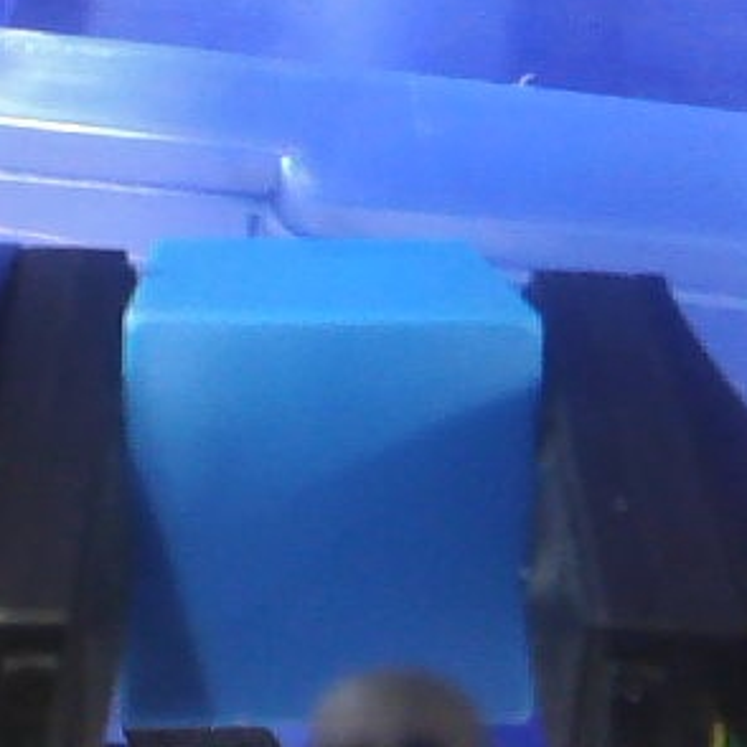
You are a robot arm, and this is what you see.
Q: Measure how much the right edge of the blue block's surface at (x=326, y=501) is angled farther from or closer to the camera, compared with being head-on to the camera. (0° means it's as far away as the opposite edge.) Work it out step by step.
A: Normal (right, down, forward): [0.09, 0.42, -0.90]
Result: Farther by 4°
